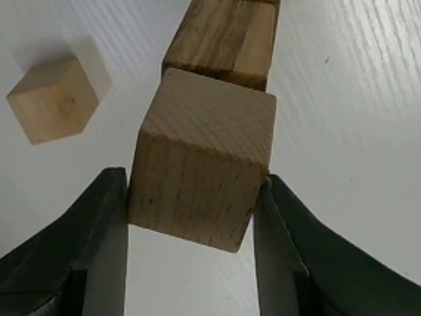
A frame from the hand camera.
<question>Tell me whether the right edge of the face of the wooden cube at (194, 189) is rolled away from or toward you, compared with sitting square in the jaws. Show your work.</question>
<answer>Normal (right, down, forward): [-0.13, 0.58, -0.80]
Line between the fingertips: [1.00, -0.01, 0.02]
Result: Toward</answer>
